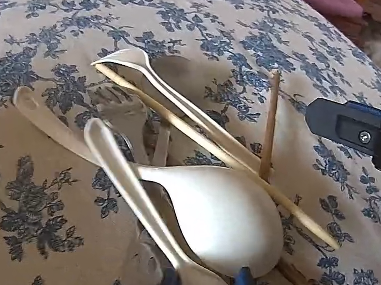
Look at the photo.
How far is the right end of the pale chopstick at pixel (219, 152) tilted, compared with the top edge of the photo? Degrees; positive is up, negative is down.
-37
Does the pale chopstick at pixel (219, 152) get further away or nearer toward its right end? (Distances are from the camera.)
nearer
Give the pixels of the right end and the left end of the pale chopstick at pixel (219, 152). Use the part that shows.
(340, 246) and (95, 64)
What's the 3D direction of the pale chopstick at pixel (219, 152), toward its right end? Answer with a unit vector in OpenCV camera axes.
[0.77, 0.58, -0.25]
